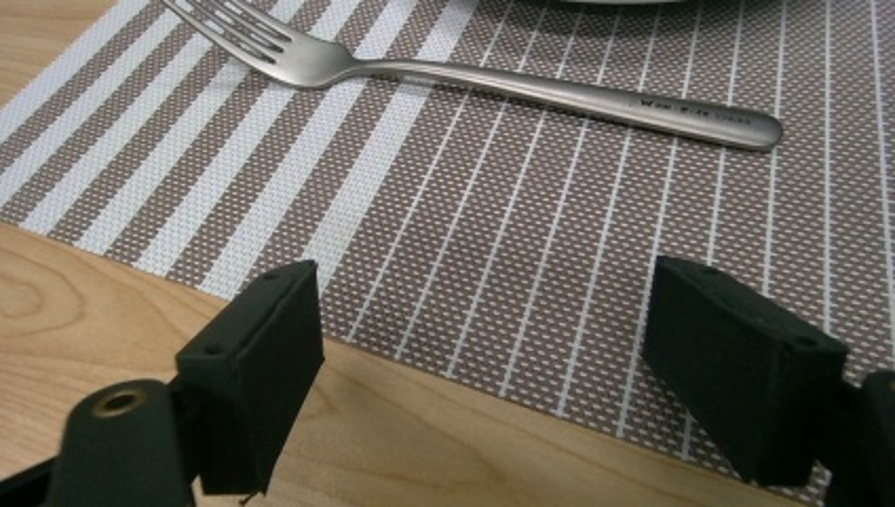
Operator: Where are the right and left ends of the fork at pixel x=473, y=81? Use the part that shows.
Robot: x=783, y=131 and x=163, y=33
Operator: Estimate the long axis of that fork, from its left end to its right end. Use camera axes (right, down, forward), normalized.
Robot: (0.94, 0.24, -0.23)
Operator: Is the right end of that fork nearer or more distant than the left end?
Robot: nearer
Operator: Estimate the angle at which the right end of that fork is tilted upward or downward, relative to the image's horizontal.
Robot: 9° down
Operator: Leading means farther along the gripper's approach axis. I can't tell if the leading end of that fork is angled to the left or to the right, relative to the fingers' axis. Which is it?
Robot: left
